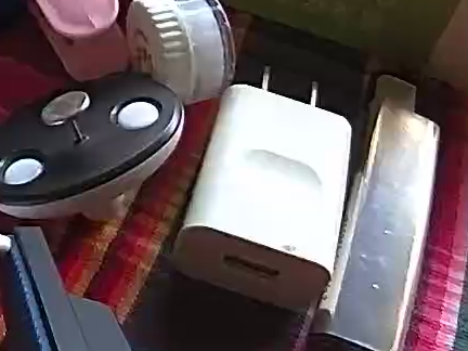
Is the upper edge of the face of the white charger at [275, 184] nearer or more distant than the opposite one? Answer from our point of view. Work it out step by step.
Normal (right, down, forward): [0.26, -0.55, -0.80]
Result: More distant

